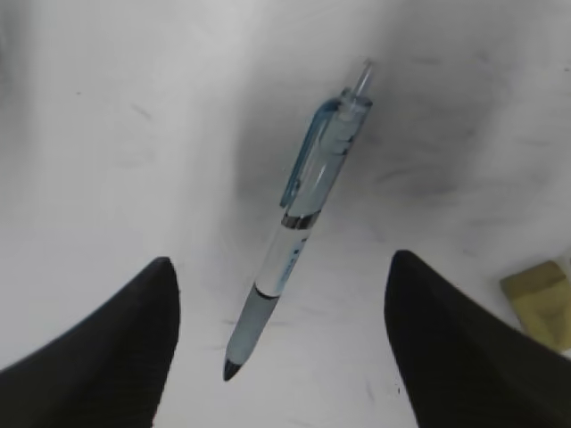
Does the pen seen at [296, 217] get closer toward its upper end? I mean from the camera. yes
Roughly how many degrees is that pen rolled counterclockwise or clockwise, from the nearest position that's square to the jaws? clockwise by 19°
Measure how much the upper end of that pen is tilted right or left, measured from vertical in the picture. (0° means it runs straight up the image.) right by 23°
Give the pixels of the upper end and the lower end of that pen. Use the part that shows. [363, 58] and [228, 381]
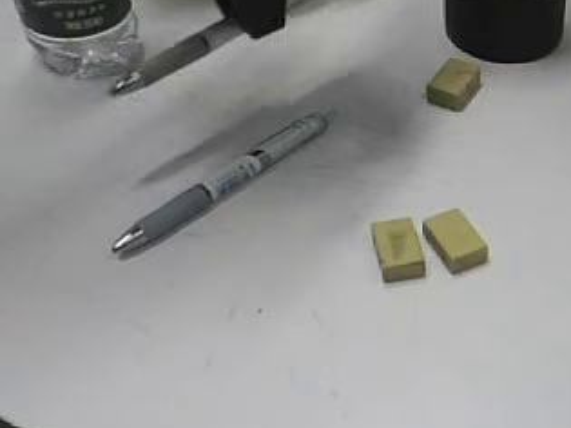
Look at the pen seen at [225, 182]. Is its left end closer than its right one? yes
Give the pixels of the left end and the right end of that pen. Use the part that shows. [114, 254] and [329, 114]
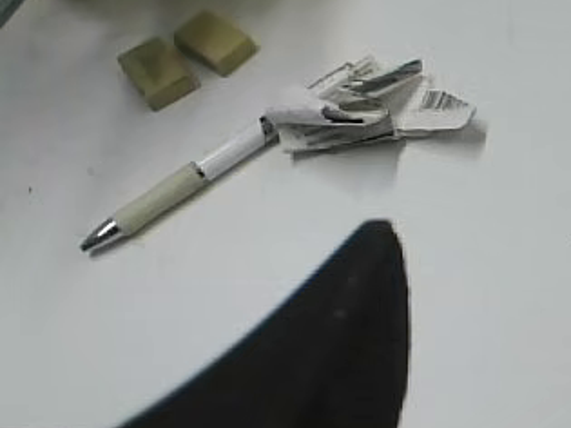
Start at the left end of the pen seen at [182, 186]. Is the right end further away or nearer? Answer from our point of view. further away
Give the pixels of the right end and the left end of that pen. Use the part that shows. [273, 126] and [82, 251]
